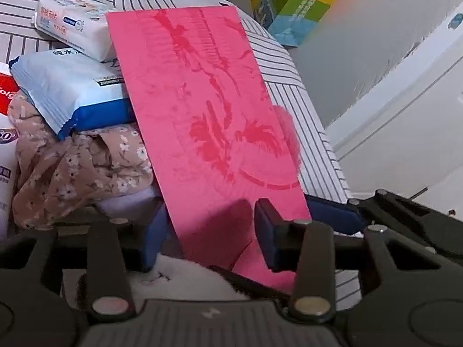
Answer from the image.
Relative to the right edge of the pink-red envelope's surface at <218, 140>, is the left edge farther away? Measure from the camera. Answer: no
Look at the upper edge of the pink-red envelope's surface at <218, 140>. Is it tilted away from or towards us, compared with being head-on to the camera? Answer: away
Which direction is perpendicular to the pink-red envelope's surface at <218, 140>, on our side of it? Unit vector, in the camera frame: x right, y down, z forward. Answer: [0.35, -0.12, -0.93]
